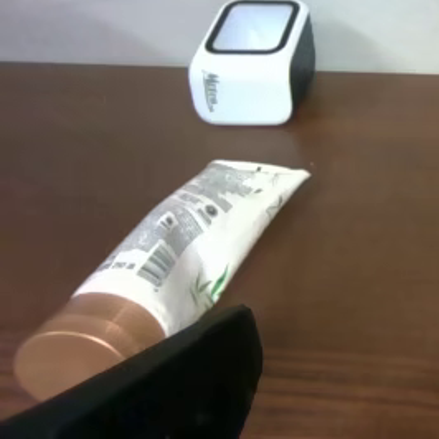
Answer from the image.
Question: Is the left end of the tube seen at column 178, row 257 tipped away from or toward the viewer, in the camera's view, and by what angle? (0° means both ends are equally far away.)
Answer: 52° toward the viewer

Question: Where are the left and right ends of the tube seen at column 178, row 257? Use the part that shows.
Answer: column 33, row 396 and column 285, row 152

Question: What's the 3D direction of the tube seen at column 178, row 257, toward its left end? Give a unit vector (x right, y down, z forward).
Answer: x=-0.40, y=0.45, z=-0.80

